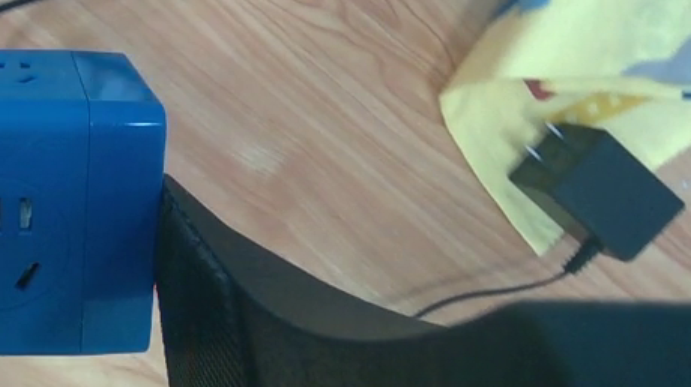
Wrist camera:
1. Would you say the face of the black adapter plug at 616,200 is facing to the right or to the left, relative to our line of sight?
right
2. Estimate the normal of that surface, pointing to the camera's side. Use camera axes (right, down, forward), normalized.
x=0.42, y=0.23, z=-0.88
